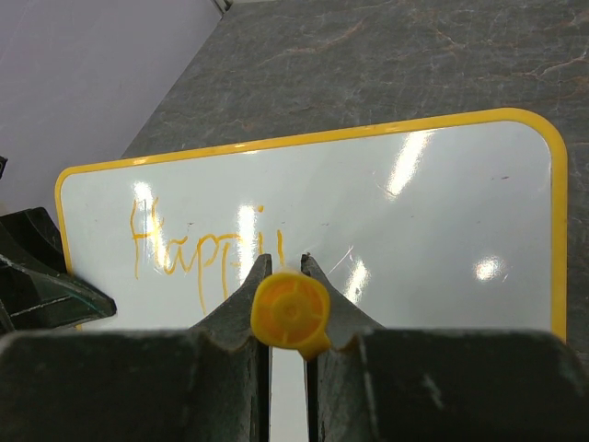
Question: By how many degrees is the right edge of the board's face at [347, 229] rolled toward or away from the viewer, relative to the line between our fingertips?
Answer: 25 degrees toward

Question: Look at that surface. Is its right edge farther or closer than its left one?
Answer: closer

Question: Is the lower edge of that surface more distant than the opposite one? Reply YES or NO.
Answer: YES

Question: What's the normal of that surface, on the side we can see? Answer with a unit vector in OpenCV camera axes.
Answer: (-0.41, 0.14, -0.90)

